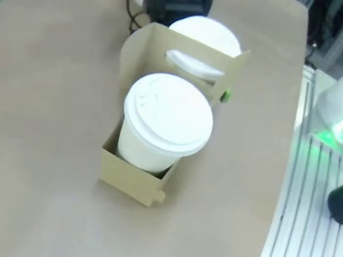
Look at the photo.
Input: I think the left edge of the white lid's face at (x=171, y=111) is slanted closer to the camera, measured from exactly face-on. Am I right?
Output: Yes
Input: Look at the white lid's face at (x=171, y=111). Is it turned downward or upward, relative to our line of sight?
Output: Upward
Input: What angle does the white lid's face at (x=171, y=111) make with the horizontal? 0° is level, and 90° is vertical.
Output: 8 degrees
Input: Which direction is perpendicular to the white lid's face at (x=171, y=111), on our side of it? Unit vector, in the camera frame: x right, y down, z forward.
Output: [0.30, -0.42, -0.86]
